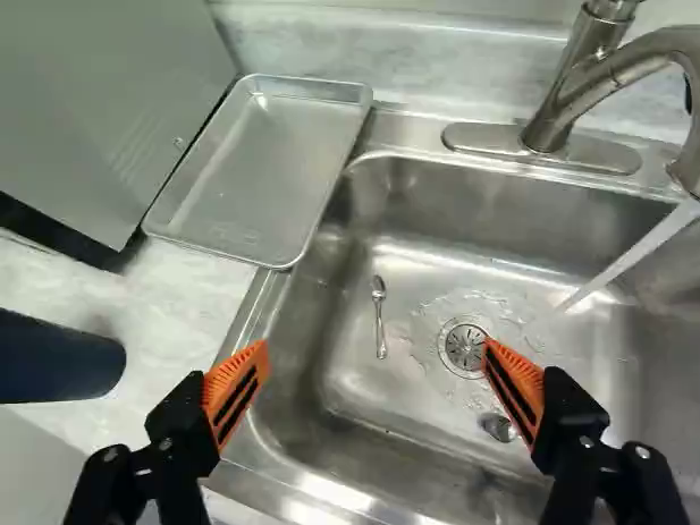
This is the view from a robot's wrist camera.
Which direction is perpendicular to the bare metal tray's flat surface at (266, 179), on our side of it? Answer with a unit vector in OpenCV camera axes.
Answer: x=-0.18, y=-0.43, z=-0.88
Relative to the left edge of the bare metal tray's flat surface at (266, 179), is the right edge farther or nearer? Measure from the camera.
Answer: nearer
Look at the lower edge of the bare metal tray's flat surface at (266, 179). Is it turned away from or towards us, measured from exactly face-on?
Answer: towards
